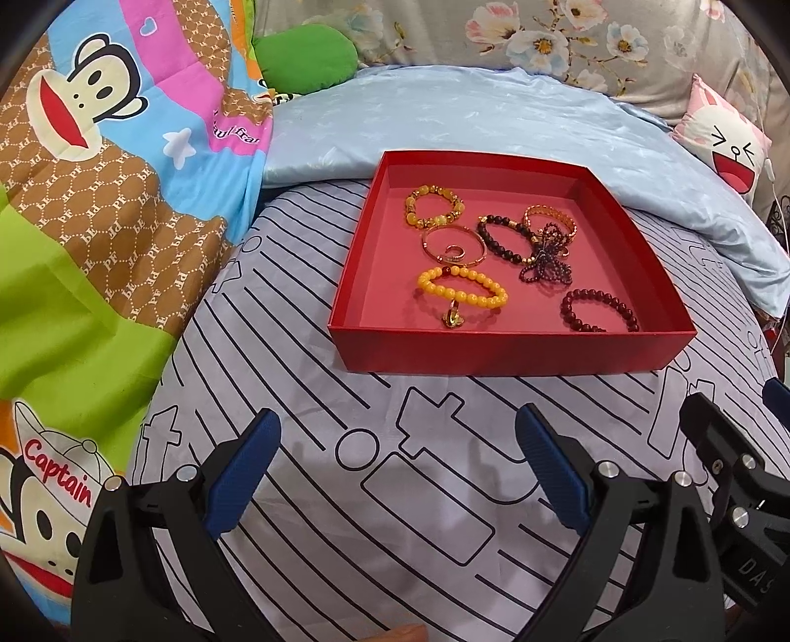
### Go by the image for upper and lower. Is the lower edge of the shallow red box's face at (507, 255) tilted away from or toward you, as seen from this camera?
Toward me

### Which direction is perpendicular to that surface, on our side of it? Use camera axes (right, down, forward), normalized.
(-0.08, -0.59, -0.80)

